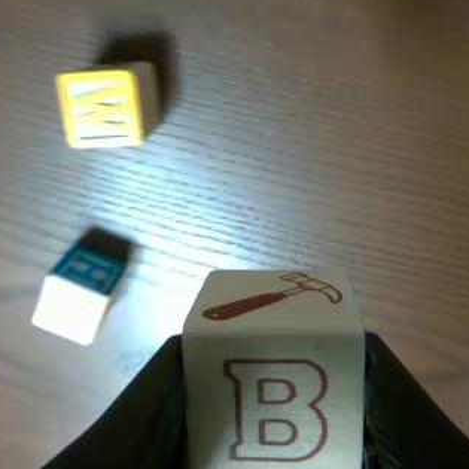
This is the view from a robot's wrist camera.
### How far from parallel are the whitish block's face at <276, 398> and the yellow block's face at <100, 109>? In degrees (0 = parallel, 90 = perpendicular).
16 deg

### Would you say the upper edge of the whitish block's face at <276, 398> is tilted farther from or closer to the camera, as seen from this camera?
Closer to the camera

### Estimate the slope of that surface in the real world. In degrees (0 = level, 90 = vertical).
15 deg

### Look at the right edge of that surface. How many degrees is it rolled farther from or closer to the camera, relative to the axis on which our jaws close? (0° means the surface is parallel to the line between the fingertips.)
1 deg farther from the camera

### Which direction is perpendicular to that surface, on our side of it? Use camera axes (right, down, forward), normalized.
(-0.05, 0.20, -0.98)

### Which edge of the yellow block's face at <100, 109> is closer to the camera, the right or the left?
The right edge

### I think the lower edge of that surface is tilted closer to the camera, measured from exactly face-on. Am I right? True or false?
False

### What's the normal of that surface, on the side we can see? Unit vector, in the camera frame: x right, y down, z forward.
(-0.09, 0.47, -0.88)

